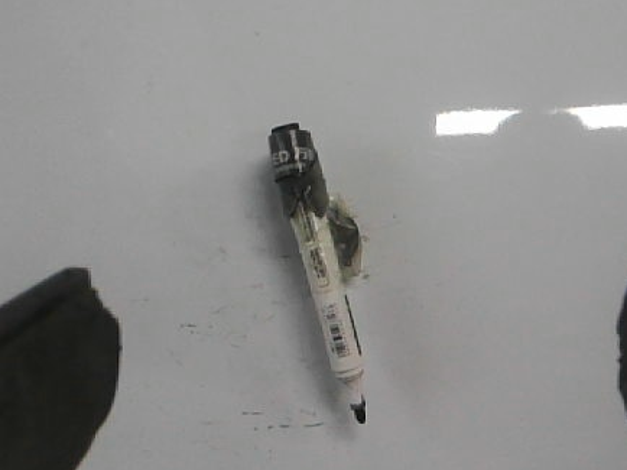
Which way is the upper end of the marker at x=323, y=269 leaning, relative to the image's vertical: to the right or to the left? left
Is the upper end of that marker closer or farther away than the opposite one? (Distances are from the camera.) closer
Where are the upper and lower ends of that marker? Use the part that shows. x=287, y=124 and x=362, y=423
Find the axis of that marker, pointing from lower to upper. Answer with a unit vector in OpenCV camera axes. [-0.25, -0.95, -0.17]
